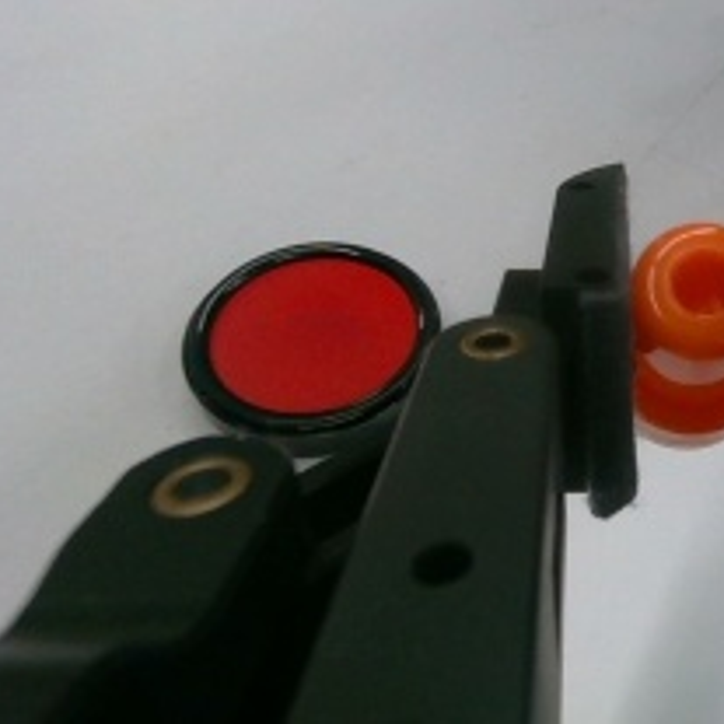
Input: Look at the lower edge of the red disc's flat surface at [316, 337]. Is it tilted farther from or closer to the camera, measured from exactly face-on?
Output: closer to the camera
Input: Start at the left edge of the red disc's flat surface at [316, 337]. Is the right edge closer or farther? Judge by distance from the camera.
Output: closer
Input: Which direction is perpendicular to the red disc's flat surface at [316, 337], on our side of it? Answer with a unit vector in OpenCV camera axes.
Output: x=-0.11, y=-0.57, z=-0.81
